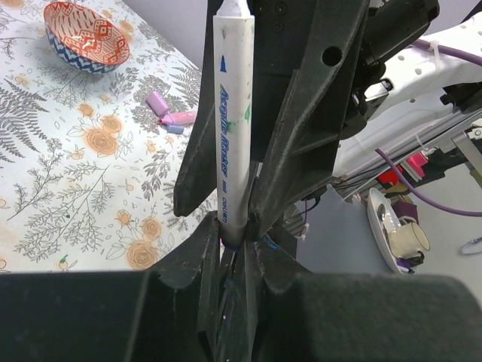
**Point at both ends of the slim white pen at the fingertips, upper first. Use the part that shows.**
(x=233, y=0) and (x=233, y=250)

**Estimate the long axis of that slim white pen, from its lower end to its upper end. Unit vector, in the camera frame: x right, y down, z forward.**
(0.01, -0.87, -0.50)

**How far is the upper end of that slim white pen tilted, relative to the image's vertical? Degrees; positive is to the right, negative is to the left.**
0

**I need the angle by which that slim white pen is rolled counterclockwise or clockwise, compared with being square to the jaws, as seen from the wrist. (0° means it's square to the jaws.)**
0 degrees

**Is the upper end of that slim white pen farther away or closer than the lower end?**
Closer

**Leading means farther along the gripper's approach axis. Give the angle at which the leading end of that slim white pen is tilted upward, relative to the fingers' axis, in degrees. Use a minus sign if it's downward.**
70

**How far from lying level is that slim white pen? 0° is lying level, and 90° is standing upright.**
47 degrees

